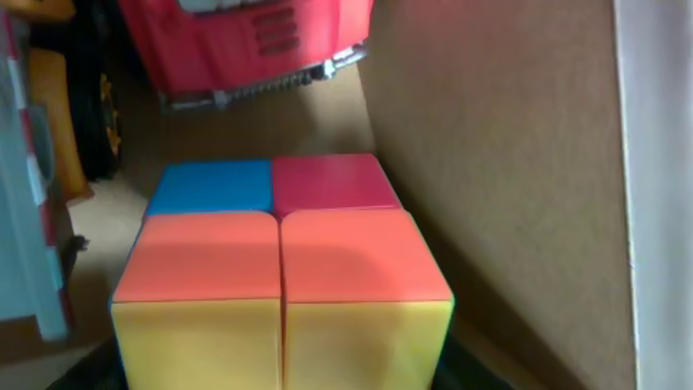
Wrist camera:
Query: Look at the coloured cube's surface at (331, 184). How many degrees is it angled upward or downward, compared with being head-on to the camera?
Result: upward by 61 degrees
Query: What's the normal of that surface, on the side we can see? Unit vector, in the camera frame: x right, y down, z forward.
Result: (0.06, -0.86, -0.51)
